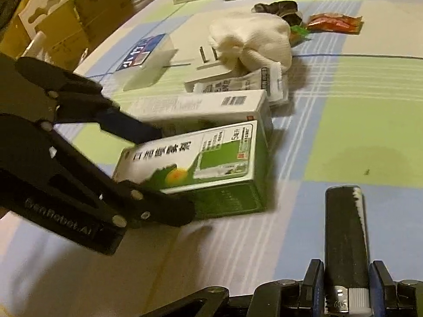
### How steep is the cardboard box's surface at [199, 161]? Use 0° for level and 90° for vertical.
5 deg.

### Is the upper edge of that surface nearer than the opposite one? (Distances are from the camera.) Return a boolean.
False

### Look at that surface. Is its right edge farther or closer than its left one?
Closer.

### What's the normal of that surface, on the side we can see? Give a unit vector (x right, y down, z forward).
x=-0.36, y=-0.62, z=-0.70

